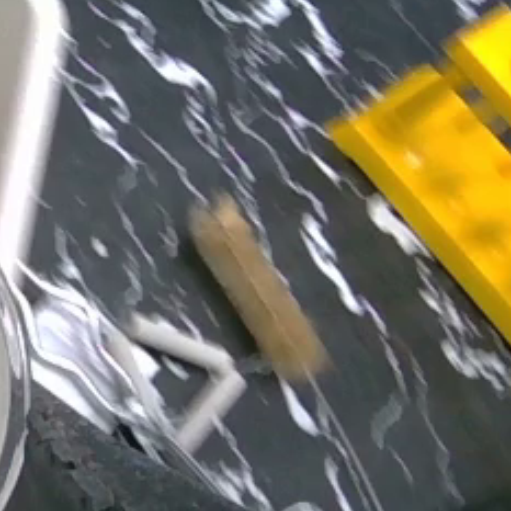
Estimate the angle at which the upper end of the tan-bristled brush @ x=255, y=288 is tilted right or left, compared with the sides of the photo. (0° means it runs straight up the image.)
32° left
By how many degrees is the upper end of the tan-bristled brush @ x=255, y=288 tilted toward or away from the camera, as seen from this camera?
3° toward
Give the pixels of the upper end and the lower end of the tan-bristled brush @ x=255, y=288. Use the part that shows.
x=203, y=204 and x=310, y=376
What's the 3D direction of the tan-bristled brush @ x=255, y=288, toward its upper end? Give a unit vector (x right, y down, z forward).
[-0.50, -0.86, -0.02]
